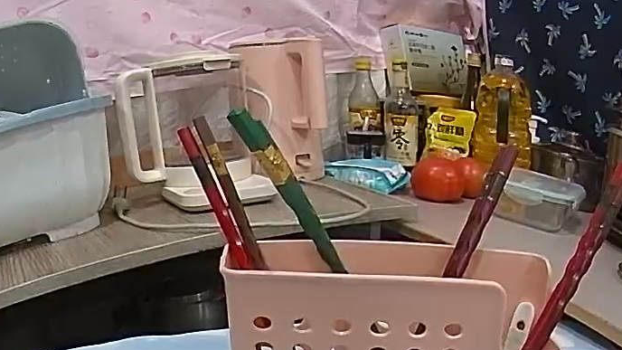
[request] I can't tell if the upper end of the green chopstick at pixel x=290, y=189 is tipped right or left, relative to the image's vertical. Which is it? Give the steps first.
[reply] Ends: upper x=236, y=107; lower x=341, y=275
Result: left
